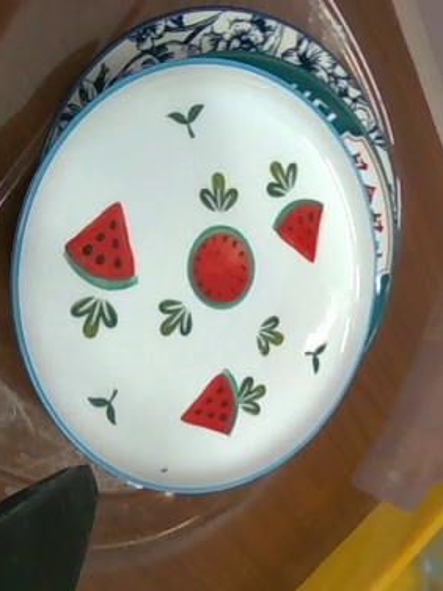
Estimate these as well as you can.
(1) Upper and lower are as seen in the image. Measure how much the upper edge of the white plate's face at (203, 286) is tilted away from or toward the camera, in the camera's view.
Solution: 7 deg toward
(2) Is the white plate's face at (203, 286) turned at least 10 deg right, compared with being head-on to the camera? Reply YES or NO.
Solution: YES
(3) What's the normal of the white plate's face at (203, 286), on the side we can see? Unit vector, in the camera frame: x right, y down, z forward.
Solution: [0.56, 0.11, -0.82]
